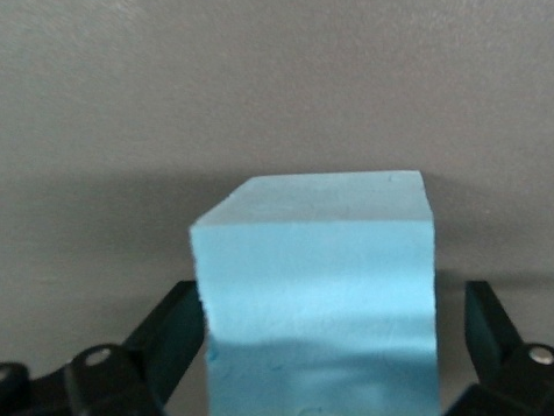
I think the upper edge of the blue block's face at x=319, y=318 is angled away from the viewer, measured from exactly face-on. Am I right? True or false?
False.
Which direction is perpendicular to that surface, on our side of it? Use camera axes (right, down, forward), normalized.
[-0.19, 0.27, -0.94]
